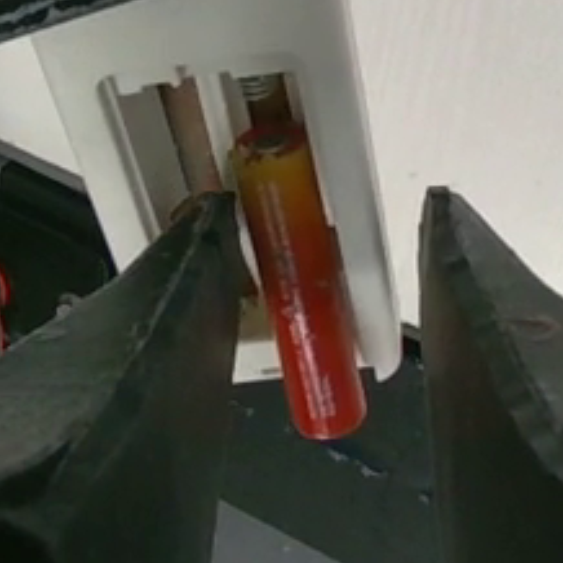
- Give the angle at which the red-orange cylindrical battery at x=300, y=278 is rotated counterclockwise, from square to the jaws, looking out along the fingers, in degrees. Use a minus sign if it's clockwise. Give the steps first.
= Ends: upper x=265, y=126; lower x=338, y=437
Axis, lower to upper (right, down, forward): [-0.19, -0.75, -0.64]
Fingers: [0.03, -0.87, 0.49]
Result: 9
